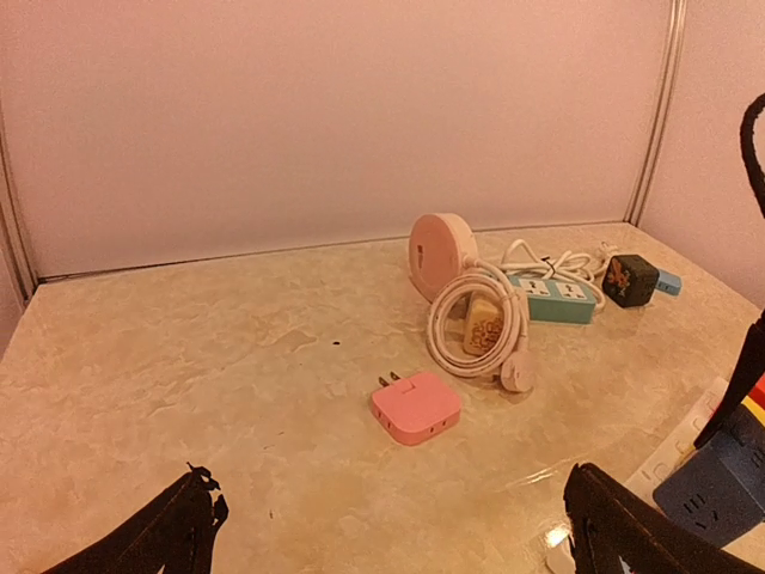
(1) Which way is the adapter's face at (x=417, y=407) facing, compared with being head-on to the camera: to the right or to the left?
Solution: Right
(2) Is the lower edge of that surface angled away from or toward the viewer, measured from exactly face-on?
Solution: Toward
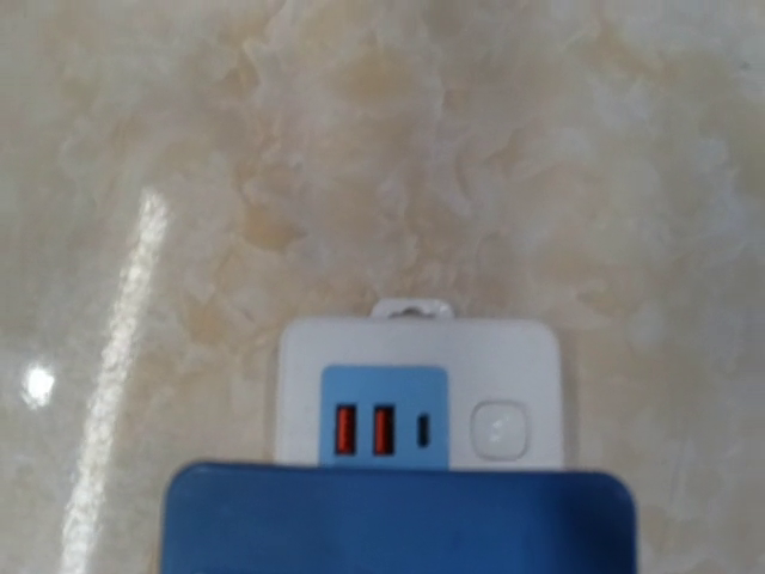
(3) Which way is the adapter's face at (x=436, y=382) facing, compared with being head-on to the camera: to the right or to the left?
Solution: Right
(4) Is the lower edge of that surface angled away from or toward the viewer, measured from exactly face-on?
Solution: Toward
